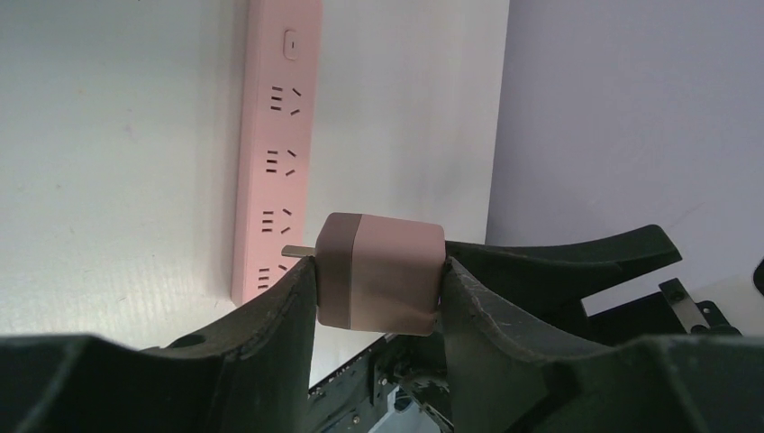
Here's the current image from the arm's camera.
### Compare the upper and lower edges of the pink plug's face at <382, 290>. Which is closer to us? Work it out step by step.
Normal (right, down, forward): (-0.03, 0.31, -0.95)
Result: the upper edge

